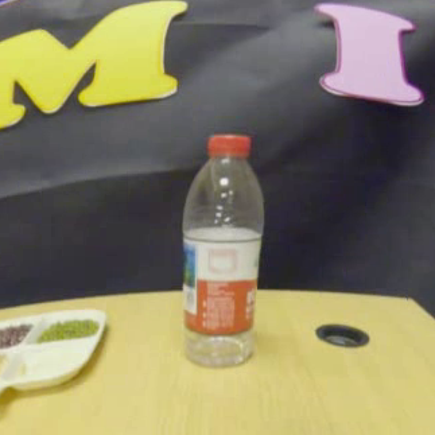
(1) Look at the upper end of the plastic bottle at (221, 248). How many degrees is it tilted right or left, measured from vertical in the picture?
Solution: Right by 3°.
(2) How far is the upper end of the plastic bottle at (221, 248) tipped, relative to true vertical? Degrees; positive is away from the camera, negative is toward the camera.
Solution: 5
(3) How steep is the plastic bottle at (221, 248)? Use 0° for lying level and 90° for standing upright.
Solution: 85°.
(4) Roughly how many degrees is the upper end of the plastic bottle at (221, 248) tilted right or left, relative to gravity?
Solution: Right by 2°.
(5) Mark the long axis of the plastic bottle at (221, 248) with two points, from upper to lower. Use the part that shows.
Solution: (229, 135) and (218, 366)
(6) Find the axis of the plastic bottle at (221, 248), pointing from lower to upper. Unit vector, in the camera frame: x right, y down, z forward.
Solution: x=0.02, y=-1.00, z=-0.03
